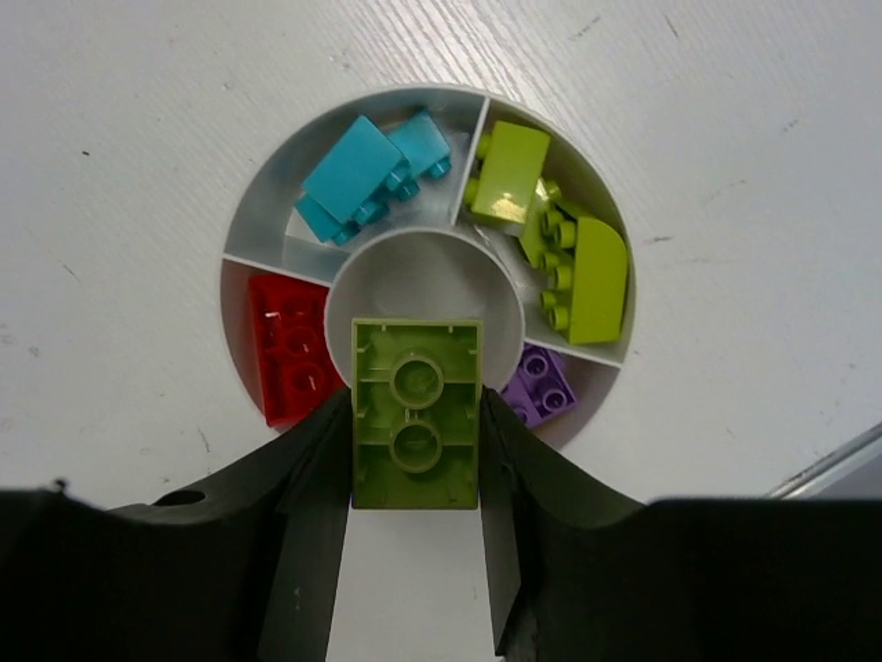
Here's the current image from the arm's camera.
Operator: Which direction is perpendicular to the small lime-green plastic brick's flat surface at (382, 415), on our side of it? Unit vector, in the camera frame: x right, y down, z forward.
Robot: (0.03, -0.08, -1.00)
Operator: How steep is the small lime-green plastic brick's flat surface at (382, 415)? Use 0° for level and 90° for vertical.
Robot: 20°
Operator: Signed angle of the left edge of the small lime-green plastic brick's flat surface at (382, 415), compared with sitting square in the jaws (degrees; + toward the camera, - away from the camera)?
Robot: 2
